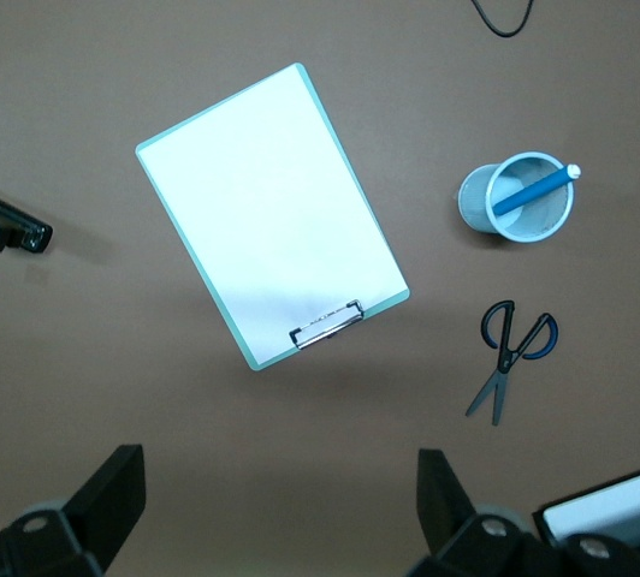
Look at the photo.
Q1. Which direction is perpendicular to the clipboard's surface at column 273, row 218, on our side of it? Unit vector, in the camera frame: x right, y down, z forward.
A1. [0.00, 0.14, -0.99]

